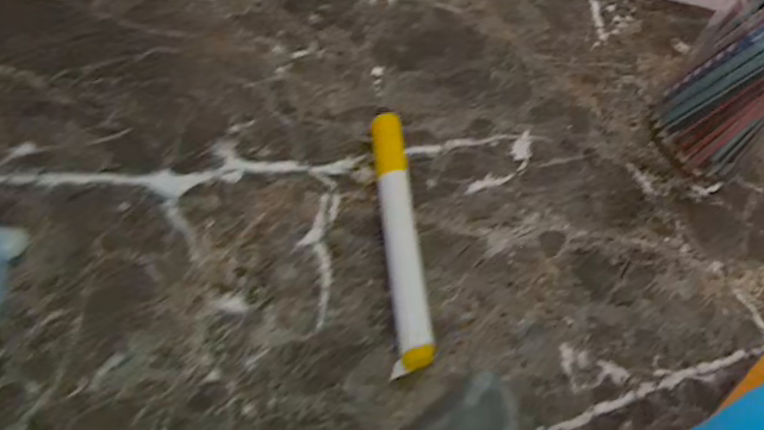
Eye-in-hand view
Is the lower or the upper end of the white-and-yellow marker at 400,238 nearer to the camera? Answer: The lower end
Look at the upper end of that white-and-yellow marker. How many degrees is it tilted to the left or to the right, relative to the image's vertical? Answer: 7 deg to the left
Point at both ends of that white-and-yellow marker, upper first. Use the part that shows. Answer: 384,112 and 417,370
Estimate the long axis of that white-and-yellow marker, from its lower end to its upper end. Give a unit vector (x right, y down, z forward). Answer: [-0.16, -0.89, 0.43]
